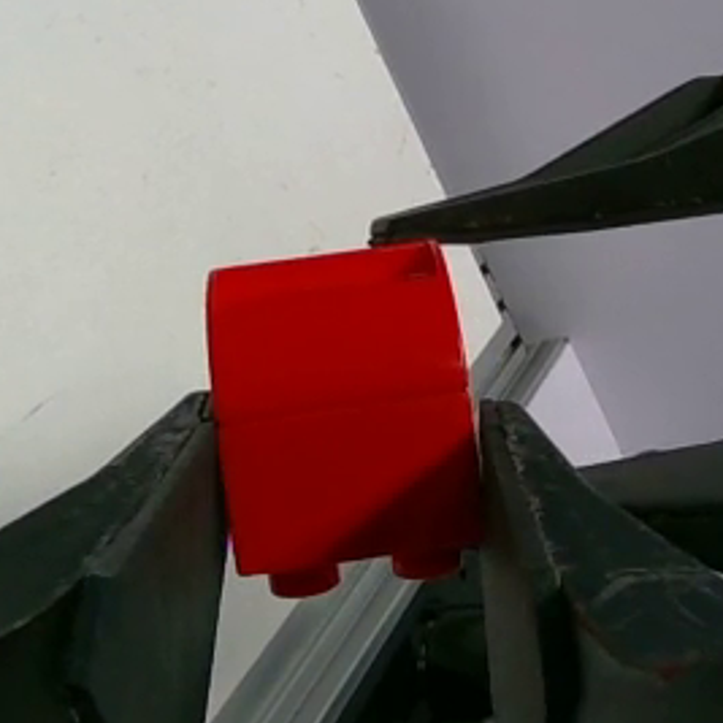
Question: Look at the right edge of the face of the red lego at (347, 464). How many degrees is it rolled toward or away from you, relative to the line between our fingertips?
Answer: away by 7°

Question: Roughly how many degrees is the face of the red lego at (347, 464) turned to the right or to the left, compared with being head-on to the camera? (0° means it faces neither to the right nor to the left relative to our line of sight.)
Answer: right by 4°

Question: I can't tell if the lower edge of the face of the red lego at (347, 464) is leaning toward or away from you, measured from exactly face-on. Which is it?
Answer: away

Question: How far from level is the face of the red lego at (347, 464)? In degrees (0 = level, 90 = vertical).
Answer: 52°

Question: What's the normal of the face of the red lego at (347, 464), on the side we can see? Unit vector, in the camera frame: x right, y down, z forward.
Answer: [0.07, 0.17, -0.98]

